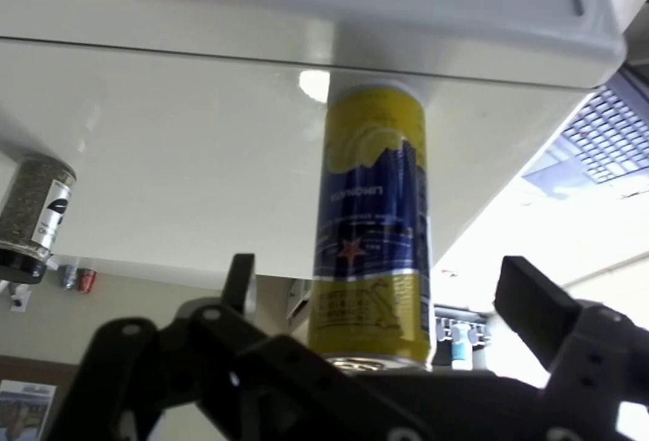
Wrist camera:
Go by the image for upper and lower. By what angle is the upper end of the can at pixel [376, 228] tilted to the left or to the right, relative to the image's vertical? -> Right by 1 degree.
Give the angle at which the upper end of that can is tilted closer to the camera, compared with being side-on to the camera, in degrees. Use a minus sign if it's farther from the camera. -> -27
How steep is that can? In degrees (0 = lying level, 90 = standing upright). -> 89 degrees.
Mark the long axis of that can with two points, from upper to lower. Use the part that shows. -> [380, 83] and [373, 373]
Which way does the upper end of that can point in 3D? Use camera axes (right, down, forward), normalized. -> (0.07, -0.90, 0.42)
